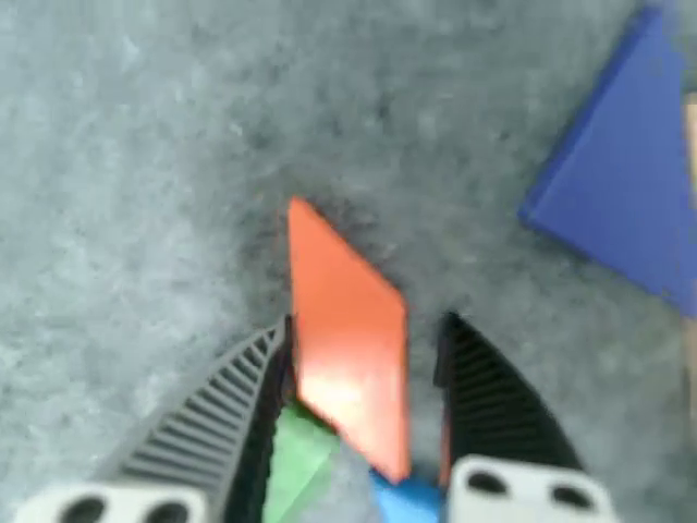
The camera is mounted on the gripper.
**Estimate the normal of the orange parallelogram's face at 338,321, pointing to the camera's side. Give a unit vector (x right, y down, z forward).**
x=-0.05, y=0.19, z=-0.98

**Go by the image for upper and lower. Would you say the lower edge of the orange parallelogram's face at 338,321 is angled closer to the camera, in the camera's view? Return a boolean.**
False

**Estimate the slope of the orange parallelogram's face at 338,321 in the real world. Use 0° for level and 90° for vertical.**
12 deg

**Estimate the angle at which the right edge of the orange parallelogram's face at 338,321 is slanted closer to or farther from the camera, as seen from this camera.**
4 deg closer to the camera

